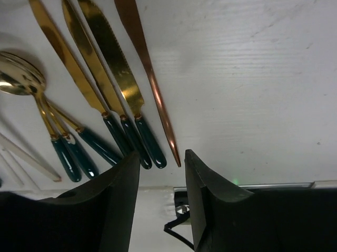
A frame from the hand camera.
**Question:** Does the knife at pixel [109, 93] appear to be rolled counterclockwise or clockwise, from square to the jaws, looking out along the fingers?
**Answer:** counterclockwise

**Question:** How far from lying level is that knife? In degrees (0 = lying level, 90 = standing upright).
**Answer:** 2°

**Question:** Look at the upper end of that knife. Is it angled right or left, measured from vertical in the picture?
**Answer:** left

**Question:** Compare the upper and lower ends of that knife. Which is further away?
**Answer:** lower

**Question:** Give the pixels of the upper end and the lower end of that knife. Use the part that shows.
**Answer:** [60, 0] and [150, 168]

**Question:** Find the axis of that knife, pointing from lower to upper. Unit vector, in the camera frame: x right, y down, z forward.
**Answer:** (-0.27, -0.74, -0.62)

